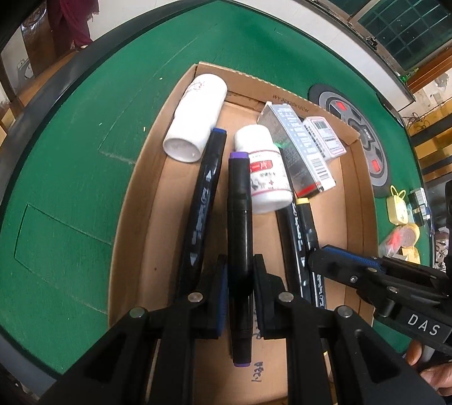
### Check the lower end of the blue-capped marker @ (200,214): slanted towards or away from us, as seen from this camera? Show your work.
Ends: lower (185,300); upper (221,129)
Axis, upper to lower (right, down, forward): [-0.18, 0.95, -0.27]
Result: Towards.

